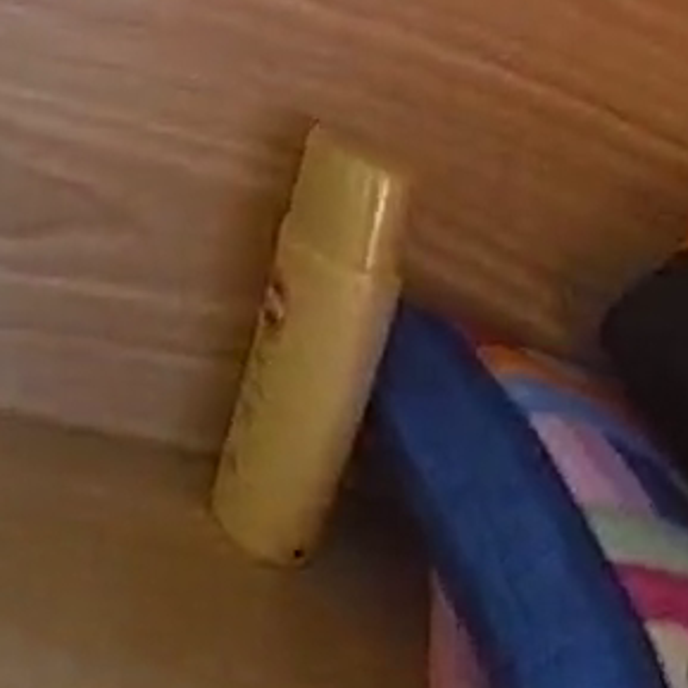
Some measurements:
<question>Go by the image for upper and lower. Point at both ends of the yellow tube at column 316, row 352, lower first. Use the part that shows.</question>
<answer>column 255, row 560 and column 366, row 144</answer>
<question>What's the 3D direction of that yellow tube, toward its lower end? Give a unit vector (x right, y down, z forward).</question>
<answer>[-0.30, 0.90, 0.31]</answer>
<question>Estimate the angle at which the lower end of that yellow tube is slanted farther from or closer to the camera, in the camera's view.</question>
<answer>Farther from the camera by 19 degrees</answer>
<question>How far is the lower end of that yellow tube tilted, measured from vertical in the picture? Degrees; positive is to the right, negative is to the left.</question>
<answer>-15</answer>
